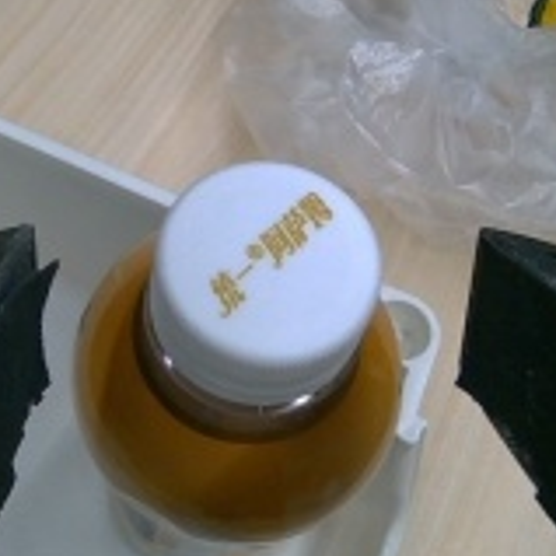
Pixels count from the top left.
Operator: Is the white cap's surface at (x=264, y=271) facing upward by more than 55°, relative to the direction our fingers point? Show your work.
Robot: Normal (right, down, forward): x=0.15, y=-0.36, z=-0.92
Fingers: x=-0.11, y=-0.35, z=0.93
Result: Nope.
